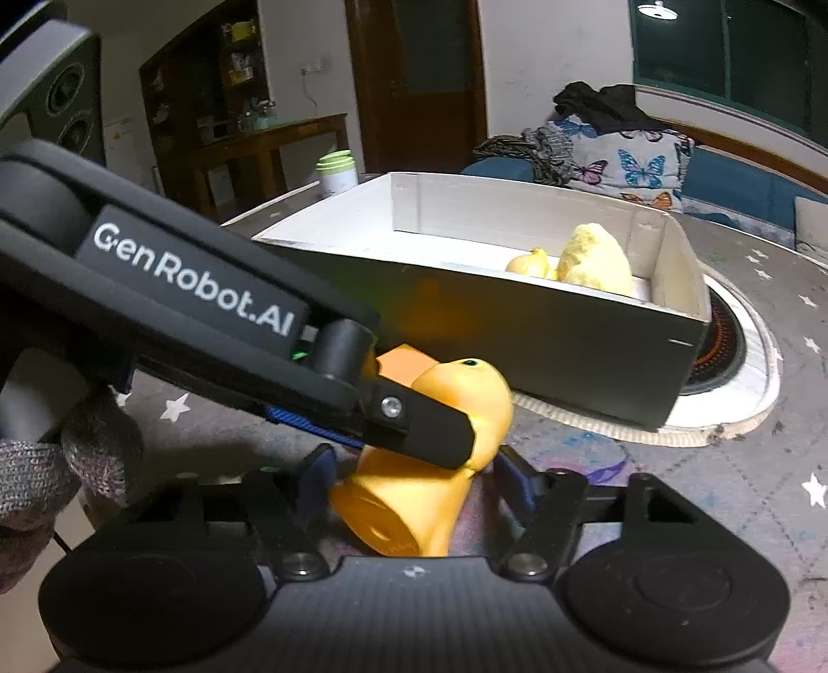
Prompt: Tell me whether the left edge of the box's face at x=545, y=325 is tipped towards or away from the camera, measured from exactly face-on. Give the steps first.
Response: Normal (right, down, forward): x=-0.43, y=0.60, z=-0.67
Result: away

